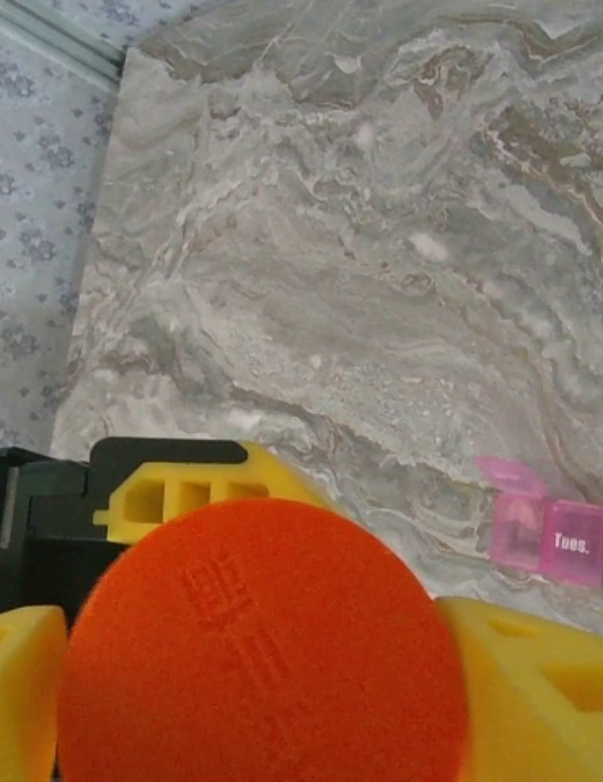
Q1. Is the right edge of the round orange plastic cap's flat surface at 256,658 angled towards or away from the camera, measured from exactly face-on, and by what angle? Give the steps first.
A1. Normal (right, down, forward): x=0.09, y=-0.28, z=-0.96
Result: Away by 1°.

